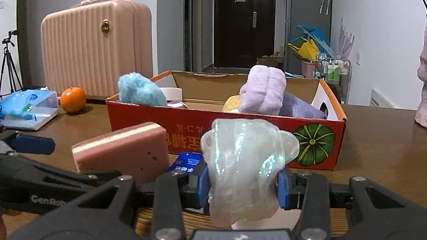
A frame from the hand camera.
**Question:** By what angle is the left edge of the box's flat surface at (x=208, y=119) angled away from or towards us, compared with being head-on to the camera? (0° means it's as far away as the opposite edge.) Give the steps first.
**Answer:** Normal (right, down, forward): [-0.27, 0.41, -0.87]
Result: 18 deg away

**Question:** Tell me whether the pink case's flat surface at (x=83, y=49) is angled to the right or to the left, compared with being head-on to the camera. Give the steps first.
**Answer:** Normal (right, down, forward): [-0.23, 0.37, -0.90]
Result: left

